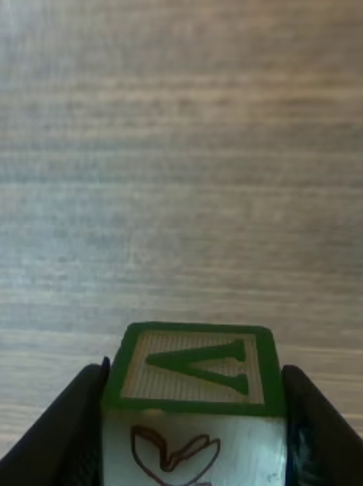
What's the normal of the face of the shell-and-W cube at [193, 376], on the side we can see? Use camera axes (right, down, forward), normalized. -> (0.02, -0.94, -0.34)
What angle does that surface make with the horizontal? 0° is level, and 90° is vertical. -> 73°.
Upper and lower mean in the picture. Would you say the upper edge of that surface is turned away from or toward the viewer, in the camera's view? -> Away.
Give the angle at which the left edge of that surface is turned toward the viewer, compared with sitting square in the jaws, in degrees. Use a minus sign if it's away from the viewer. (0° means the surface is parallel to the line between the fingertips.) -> 1
